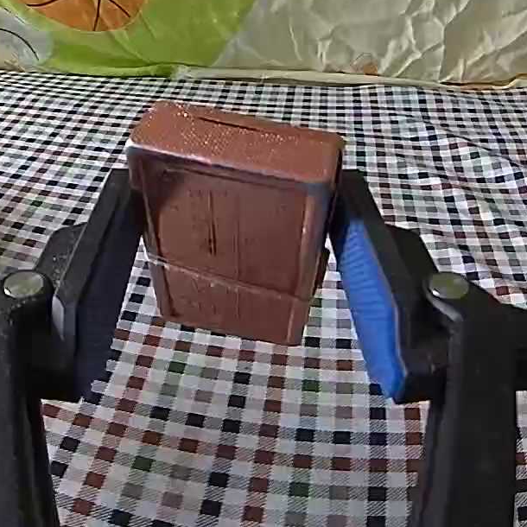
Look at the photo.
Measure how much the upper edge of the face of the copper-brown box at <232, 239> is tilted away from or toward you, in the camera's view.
toward me by 46 degrees
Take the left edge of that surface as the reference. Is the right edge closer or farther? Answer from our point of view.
closer
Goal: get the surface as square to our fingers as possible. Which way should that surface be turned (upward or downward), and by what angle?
turn it upward by 10 degrees
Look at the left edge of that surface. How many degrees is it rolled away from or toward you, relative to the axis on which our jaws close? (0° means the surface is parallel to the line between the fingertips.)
away from me by 13 degrees
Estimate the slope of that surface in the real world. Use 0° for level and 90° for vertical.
84 degrees
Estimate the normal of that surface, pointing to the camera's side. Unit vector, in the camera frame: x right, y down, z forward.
x=-0.17, y=0.73, z=-0.66
